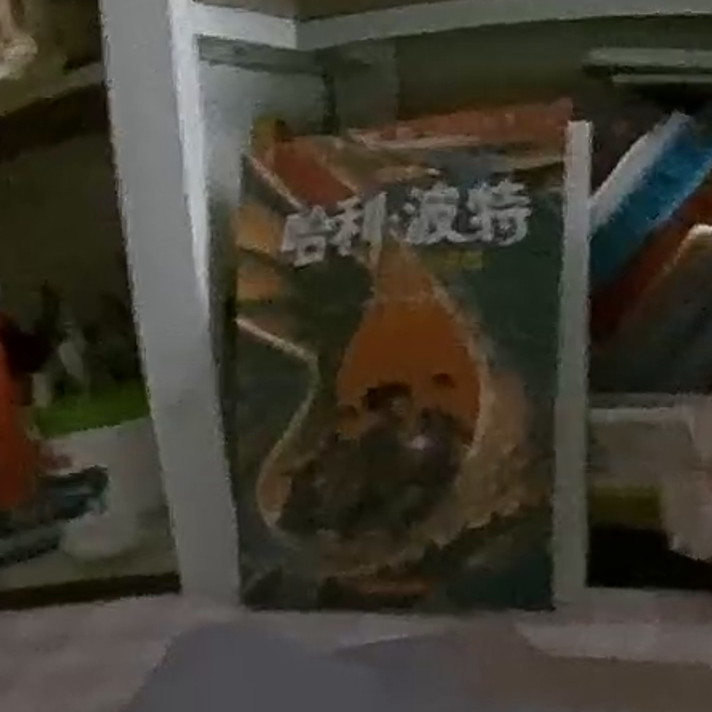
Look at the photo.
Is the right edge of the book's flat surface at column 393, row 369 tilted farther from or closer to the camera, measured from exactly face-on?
closer to the camera
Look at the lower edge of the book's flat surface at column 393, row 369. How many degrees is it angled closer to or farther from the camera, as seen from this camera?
4 degrees closer to the camera
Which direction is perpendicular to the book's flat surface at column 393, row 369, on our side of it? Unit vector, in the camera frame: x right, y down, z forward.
[-0.53, -0.07, -0.84]
